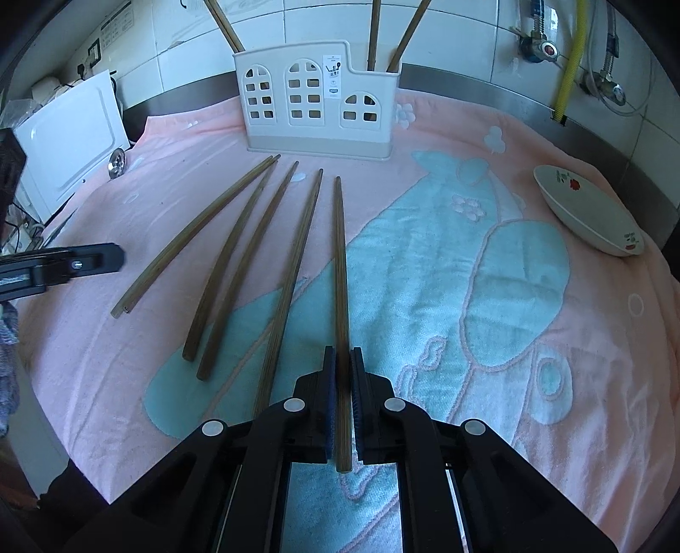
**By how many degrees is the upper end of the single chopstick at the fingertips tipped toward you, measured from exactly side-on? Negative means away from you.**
-44

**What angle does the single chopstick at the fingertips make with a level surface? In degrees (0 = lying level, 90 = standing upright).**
1°.

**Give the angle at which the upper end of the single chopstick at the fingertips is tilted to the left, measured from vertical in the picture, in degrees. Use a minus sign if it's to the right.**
2

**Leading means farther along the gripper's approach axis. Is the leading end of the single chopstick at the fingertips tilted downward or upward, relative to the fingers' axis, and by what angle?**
Up by 37°.

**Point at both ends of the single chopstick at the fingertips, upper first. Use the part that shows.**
(337,176) and (345,473)

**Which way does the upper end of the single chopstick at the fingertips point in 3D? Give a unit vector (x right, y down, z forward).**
(-0.02, -0.76, 0.65)

